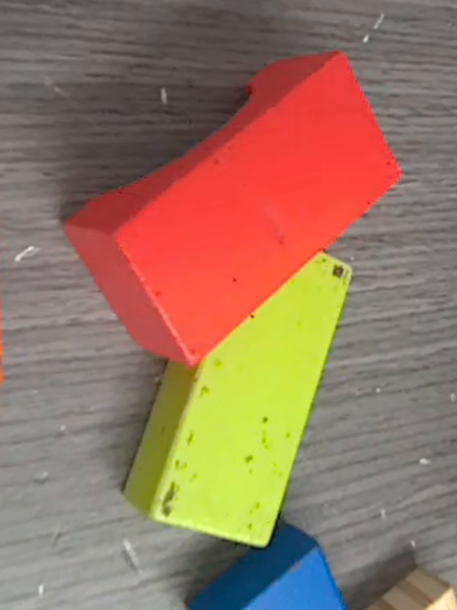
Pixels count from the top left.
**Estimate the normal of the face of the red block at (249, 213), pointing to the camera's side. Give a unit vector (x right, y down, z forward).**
[0.47, 0.12, -0.87]

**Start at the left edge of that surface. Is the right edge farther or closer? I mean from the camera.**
farther

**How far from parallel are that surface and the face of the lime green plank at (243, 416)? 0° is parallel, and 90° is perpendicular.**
1 degree

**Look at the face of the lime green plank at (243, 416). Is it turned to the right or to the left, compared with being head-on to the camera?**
to the right

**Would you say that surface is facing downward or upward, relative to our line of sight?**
downward

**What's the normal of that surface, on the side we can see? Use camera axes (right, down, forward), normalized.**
[0.48, 0.13, -0.87]

